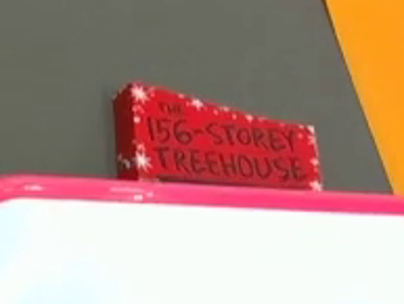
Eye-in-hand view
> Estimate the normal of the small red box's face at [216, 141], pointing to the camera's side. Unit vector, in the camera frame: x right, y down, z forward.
[0.59, -0.43, -0.68]
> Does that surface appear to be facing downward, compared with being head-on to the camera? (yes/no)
No.
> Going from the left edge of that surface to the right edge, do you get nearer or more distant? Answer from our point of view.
More distant.
